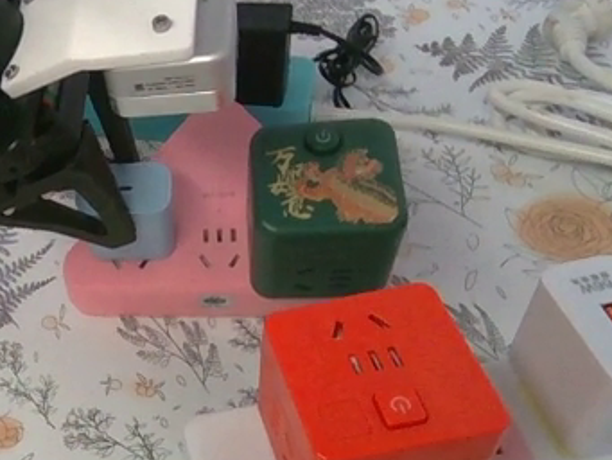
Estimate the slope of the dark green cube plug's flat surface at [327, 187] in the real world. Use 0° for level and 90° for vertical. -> 11°.
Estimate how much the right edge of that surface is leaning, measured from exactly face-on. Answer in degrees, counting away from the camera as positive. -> 5
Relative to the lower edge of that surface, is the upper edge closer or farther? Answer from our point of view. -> Farther.
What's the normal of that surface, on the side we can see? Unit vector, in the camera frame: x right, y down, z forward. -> (0.06, -0.52, -0.85)
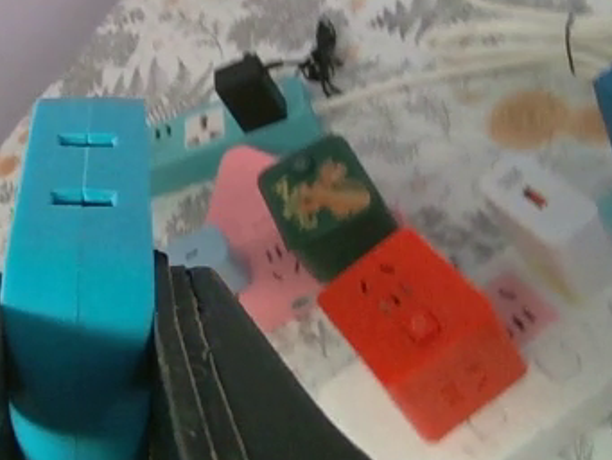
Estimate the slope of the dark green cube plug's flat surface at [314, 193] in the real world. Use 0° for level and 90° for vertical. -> 10°.
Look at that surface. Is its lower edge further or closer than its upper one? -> Closer.
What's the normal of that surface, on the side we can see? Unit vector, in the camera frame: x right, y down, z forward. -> (-0.32, -0.40, -0.86)
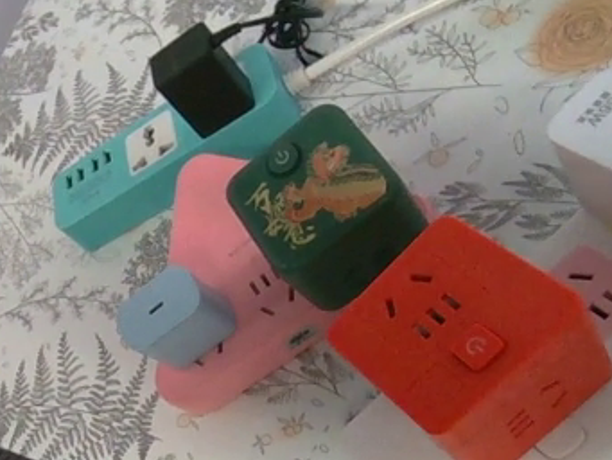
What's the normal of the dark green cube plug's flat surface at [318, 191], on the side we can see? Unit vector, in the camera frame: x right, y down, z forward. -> (-0.35, -0.37, -0.86)
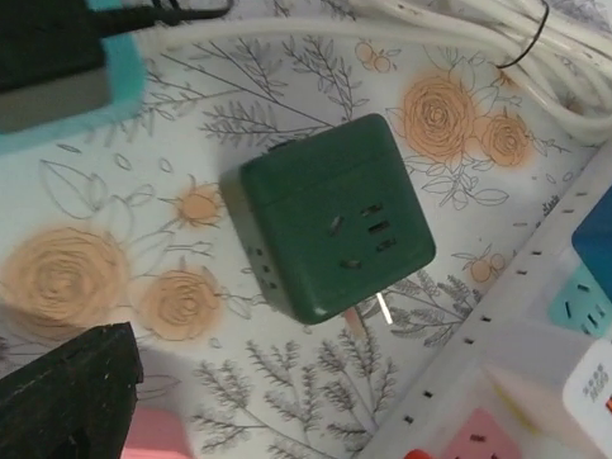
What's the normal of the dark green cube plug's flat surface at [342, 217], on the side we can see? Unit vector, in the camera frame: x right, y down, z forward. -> (0.30, 0.01, -0.95)
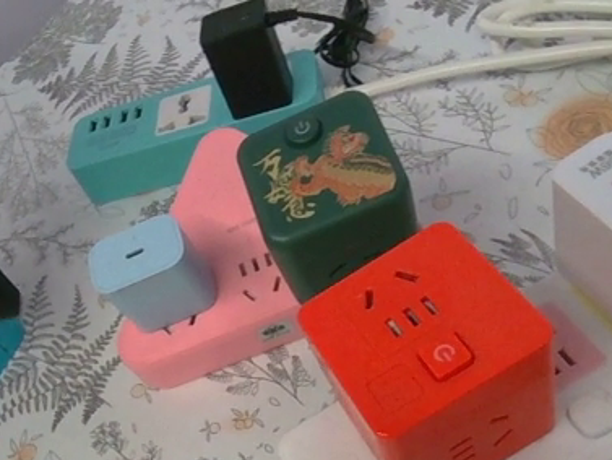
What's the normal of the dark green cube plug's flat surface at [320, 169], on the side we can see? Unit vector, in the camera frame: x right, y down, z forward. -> (-0.25, -0.53, -0.81)
